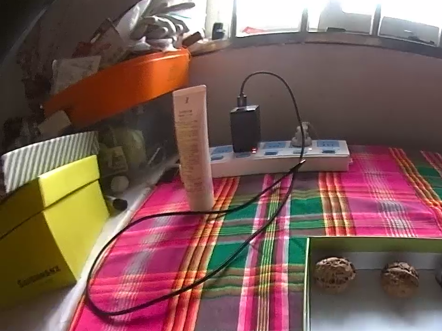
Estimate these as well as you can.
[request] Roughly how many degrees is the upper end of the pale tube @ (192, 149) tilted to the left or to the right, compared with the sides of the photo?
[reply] 7 degrees to the left
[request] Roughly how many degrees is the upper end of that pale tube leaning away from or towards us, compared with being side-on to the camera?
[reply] 10 degrees towards us
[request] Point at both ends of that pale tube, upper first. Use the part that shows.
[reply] (187, 87) and (203, 212)
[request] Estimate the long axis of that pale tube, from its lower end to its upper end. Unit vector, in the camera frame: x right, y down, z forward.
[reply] x=-0.17, y=-0.96, z=-0.24
